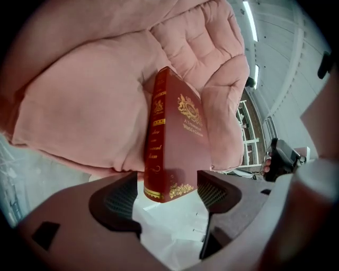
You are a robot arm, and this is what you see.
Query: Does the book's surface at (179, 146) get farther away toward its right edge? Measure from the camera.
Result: Yep
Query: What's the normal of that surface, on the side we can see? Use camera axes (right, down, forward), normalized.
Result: [0.72, -0.17, -0.68]
